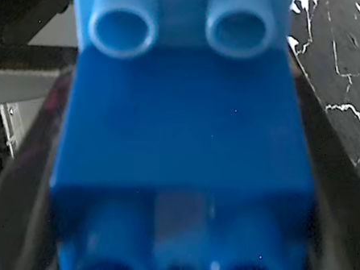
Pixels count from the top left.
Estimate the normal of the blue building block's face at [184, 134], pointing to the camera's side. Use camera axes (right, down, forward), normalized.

[-0.02, -0.54, -0.84]

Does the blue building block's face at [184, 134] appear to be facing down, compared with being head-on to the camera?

No

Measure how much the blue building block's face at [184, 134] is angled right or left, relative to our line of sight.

1° left

